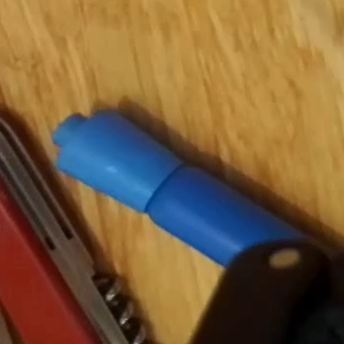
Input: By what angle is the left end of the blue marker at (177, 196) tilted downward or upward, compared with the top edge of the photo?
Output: Upward by 30°
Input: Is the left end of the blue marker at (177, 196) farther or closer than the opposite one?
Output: Farther
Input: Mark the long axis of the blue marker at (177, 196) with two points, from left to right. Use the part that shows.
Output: (57, 127) and (286, 259)
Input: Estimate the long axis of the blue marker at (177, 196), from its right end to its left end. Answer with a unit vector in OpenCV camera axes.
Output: [-0.81, -0.54, 0.24]
